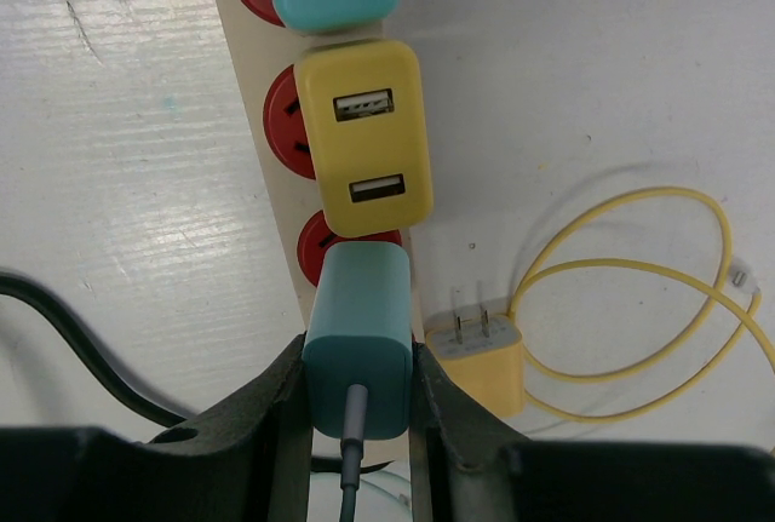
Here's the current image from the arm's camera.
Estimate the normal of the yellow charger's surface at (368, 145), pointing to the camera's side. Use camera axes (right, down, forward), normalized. (0.13, 0.46, -0.88)
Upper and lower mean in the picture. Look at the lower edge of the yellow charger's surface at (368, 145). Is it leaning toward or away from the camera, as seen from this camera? away
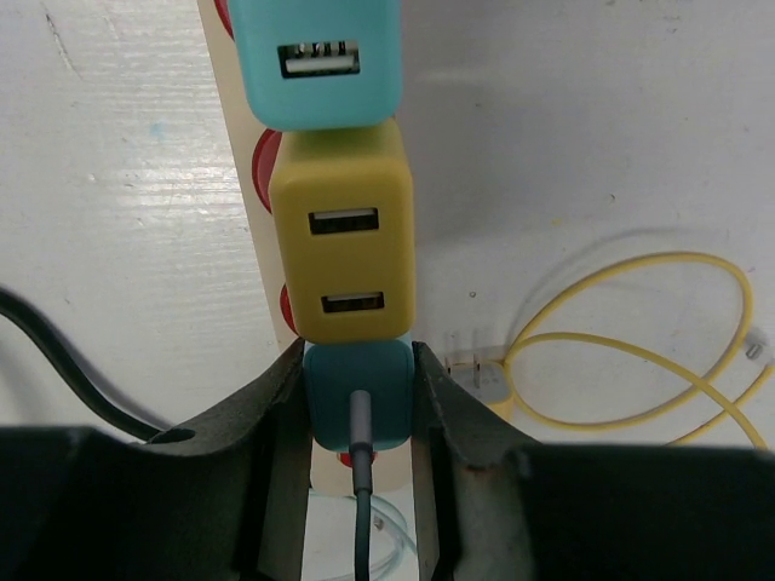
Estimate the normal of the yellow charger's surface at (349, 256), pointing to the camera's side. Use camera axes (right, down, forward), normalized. (0.06, 0.62, -0.78)
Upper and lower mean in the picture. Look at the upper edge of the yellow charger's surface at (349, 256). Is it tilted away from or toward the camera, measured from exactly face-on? toward
